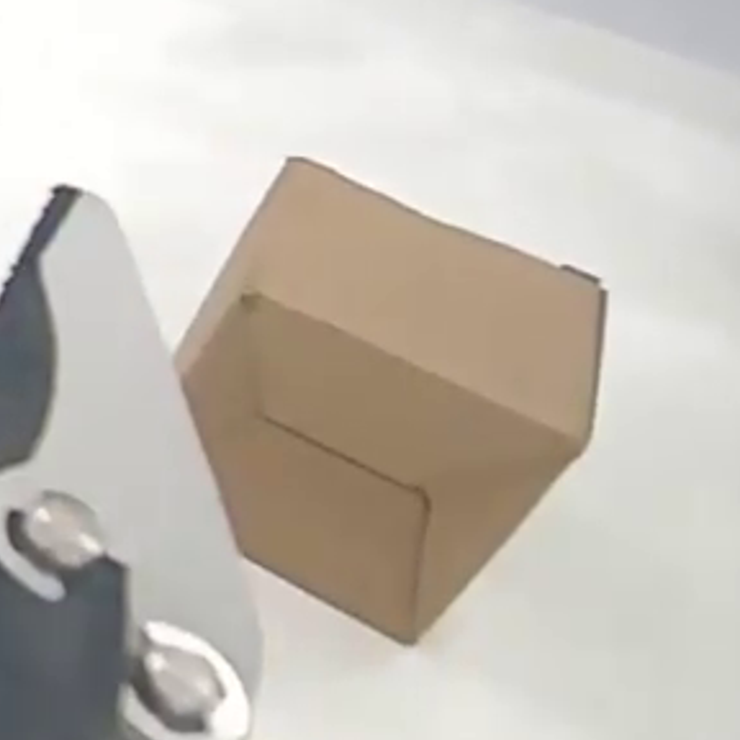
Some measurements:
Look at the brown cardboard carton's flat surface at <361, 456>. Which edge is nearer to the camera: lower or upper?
upper
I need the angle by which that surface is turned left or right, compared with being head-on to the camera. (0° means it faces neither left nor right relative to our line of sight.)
11 degrees left
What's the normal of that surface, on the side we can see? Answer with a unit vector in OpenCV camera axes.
[-0.15, 0.49, -0.86]
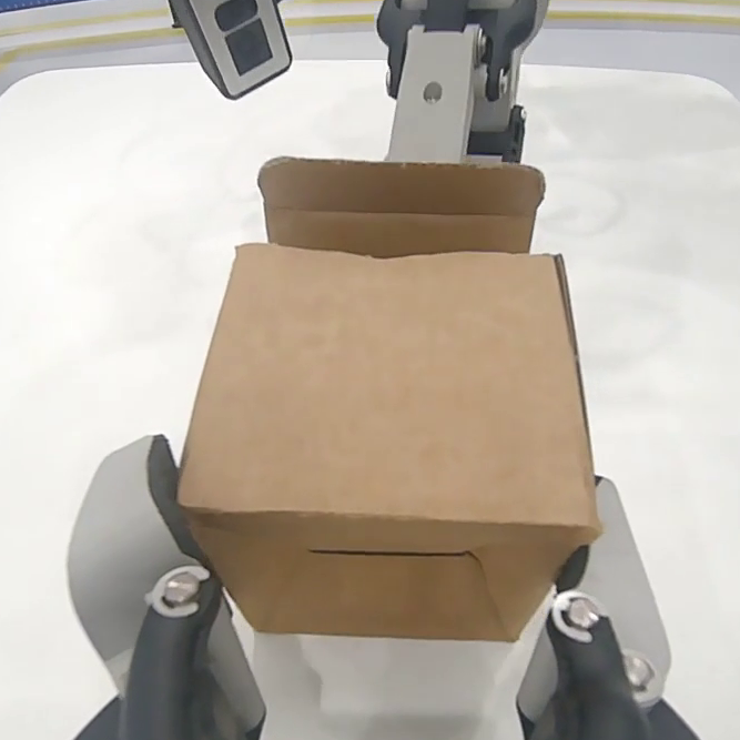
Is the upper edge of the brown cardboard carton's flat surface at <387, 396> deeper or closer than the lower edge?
deeper
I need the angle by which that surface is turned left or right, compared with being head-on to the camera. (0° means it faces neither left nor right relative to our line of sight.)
0 degrees
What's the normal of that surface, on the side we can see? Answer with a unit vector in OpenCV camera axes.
[-0.03, -0.68, -0.73]
